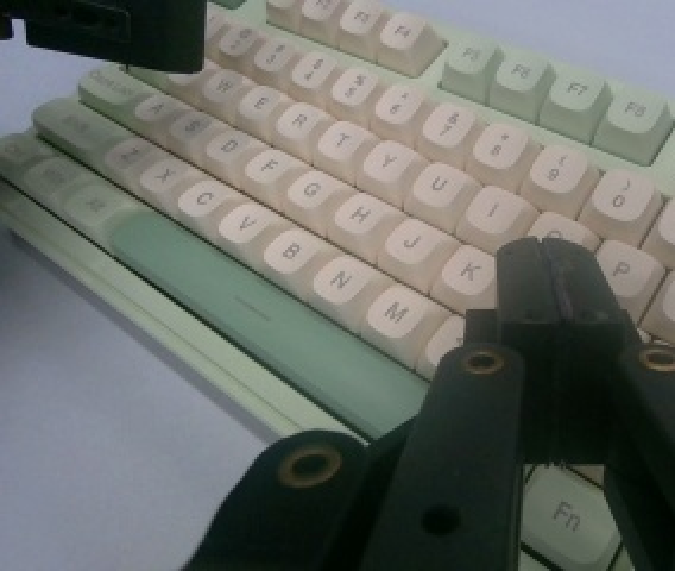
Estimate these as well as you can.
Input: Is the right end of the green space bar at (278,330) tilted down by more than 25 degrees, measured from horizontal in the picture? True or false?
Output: true
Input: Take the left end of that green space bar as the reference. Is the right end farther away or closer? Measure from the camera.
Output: closer
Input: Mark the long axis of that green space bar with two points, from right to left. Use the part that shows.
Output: (411,418) and (121,225)
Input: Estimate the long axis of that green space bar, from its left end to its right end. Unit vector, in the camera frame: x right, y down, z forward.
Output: x=0.71, y=0.44, z=-0.55
